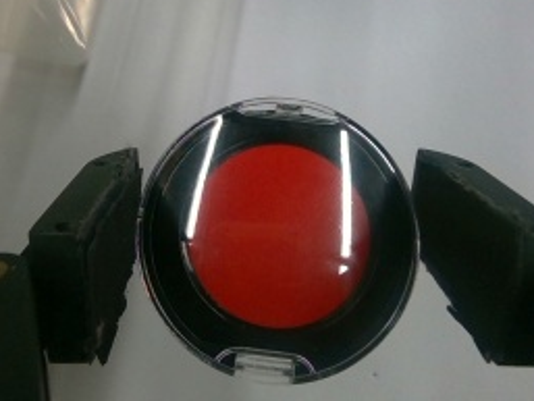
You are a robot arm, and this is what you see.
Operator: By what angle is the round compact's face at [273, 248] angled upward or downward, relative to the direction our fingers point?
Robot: 33° up.
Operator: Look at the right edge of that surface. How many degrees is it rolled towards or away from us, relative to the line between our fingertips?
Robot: 1° towards.
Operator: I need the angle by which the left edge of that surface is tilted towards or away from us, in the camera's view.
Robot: 4° towards.
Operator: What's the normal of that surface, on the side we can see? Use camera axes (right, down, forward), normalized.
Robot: (0.05, -0.16, -0.99)
